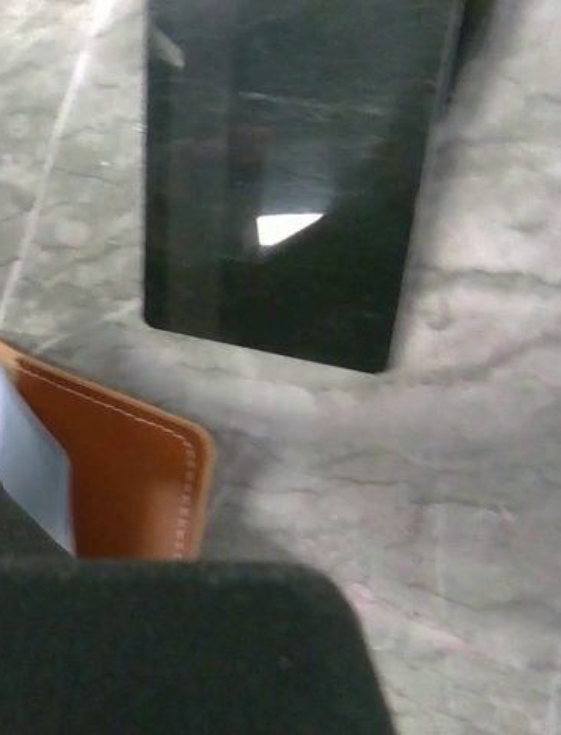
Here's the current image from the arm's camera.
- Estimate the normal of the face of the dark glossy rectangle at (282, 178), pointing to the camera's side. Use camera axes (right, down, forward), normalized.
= [-0.30, 0.33, -0.89]
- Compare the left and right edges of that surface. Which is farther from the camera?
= left
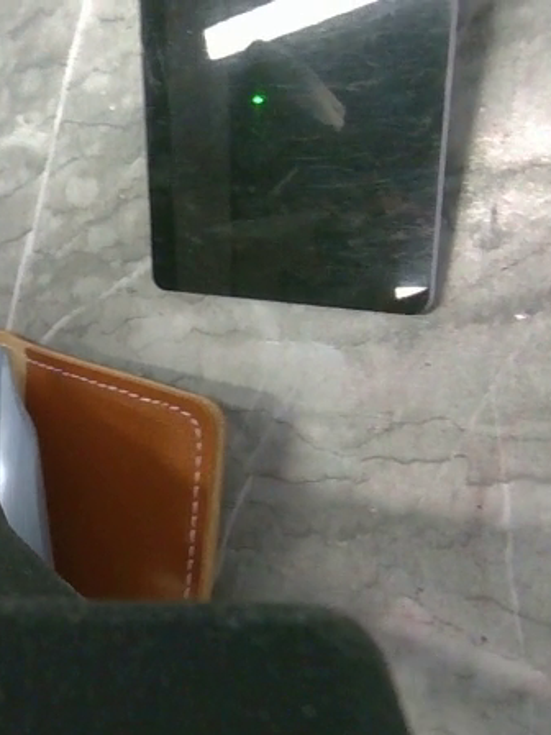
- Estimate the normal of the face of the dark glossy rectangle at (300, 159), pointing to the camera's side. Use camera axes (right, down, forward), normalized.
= [-0.51, 0.23, -0.83]
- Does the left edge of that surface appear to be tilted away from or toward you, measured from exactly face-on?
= away
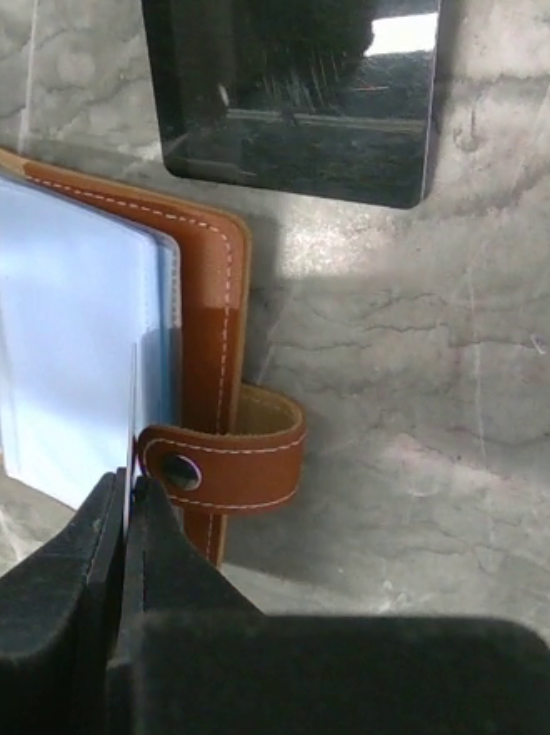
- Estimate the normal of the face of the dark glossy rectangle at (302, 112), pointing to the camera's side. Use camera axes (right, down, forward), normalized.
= [-0.46, 0.51, -0.73]
